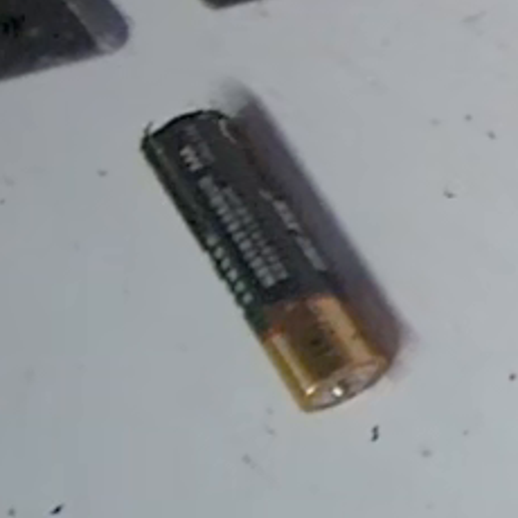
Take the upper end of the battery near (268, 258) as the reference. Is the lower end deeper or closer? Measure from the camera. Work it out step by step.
Ends: lower (354, 394); upper (178, 117)
Axis, upper to lower (right, down, forward): x=0.45, y=0.80, z=-0.40
Result: closer
